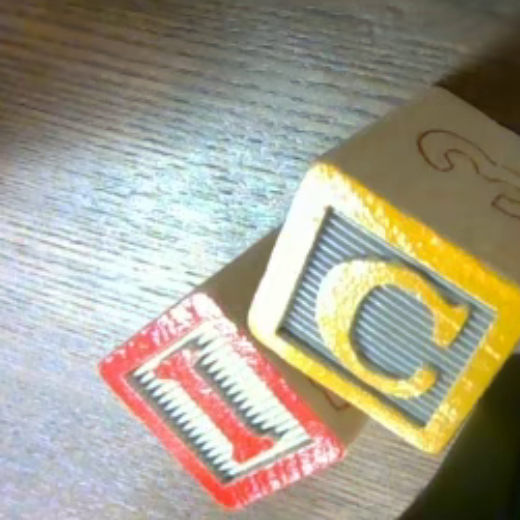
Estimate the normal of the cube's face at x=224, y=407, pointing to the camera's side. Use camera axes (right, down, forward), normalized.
x=-0.57, y=0.47, z=-0.67
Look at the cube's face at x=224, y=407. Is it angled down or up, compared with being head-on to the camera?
Down
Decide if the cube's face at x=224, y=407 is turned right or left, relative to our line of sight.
Left
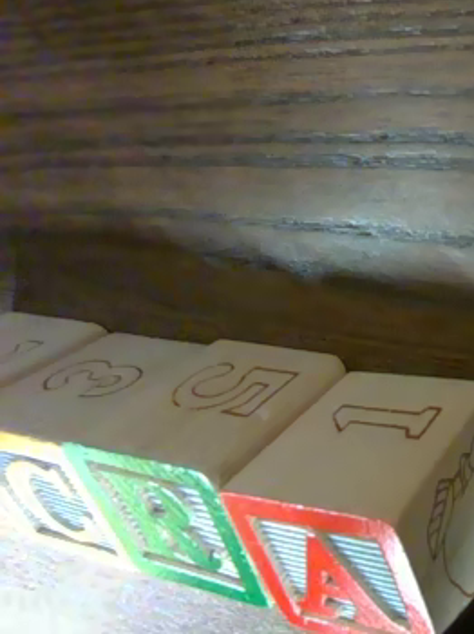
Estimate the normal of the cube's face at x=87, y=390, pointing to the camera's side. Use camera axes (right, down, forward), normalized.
x=-0.33, y=-0.87, z=-0.36
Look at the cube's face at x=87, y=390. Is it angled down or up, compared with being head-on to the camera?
Up
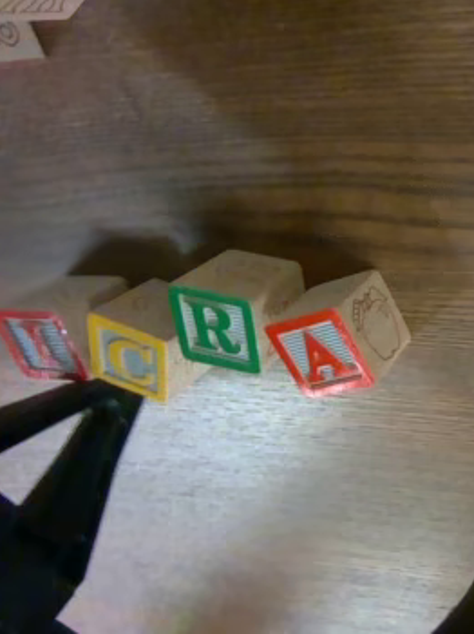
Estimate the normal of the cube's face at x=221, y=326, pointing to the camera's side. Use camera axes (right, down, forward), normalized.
x=-0.56, y=0.46, z=-0.69
